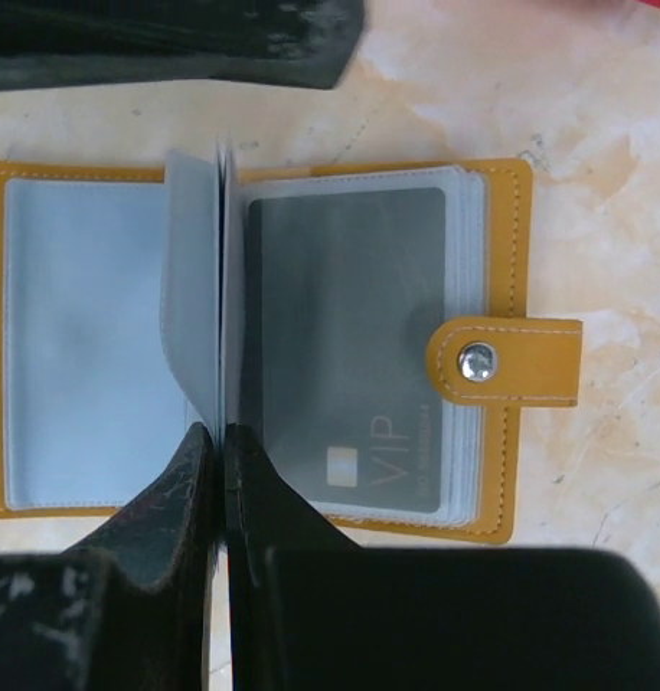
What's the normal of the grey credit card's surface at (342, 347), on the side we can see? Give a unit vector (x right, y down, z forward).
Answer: [-0.21, 0.00, -0.98]
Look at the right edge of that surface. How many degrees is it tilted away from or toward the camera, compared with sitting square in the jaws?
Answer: Toward by 21°
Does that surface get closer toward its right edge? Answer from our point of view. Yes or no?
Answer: Yes
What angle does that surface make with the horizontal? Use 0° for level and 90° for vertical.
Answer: 22°
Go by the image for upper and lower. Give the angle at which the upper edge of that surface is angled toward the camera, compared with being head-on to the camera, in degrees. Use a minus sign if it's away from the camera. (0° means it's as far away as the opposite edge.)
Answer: 0
